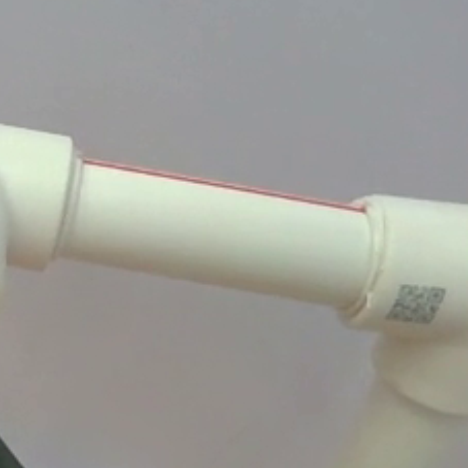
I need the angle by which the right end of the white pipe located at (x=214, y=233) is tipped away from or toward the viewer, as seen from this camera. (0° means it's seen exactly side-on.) Away by 21 degrees.
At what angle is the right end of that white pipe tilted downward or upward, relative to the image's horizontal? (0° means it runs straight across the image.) Down by 11 degrees.
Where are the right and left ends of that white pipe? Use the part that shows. (x=372, y=263) and (x=70, y=205)
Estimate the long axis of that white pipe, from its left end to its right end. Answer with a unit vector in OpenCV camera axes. (0.91, 0.20, 0.37)
